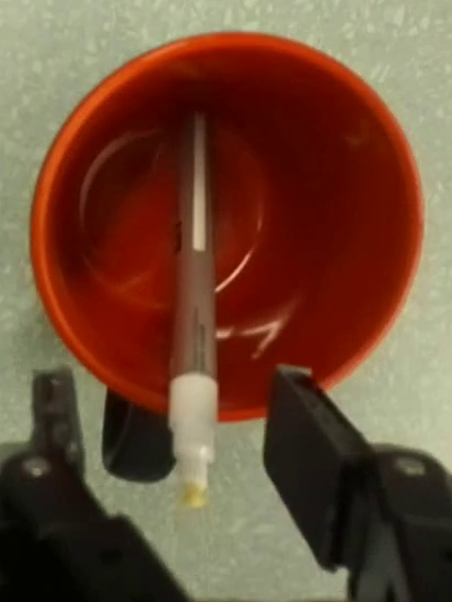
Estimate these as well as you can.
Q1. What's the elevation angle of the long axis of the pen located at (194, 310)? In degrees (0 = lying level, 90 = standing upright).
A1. 46°

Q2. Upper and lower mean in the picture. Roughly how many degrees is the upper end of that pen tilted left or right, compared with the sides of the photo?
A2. 1° right

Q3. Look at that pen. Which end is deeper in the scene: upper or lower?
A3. the upper end

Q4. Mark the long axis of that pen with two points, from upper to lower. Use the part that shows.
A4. (196, 113) and (192, 505)

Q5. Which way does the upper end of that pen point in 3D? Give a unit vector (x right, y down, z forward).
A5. (-0.02, -0.80, 0.60)

